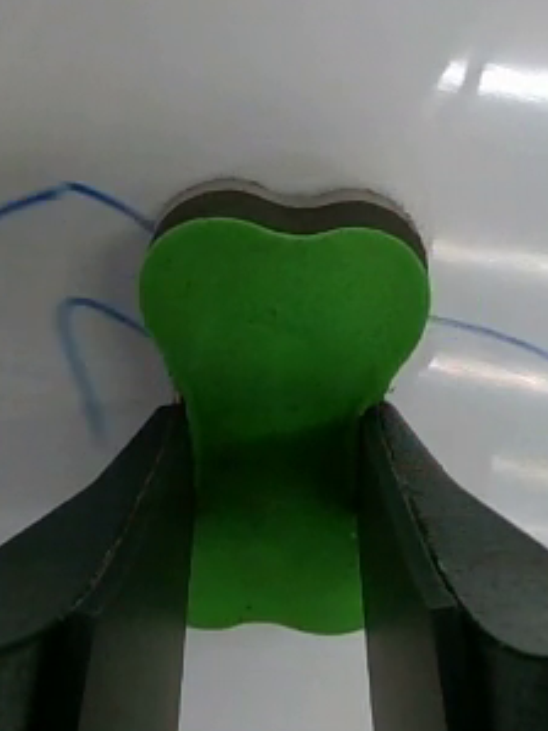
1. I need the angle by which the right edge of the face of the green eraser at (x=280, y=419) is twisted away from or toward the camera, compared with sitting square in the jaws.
2° away
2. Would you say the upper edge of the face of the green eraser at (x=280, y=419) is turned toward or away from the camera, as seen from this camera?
toward
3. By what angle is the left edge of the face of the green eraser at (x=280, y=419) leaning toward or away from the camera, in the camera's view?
1° toward
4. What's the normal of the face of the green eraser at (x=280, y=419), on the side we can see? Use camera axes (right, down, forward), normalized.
[0.02, 0.44, -0.90]
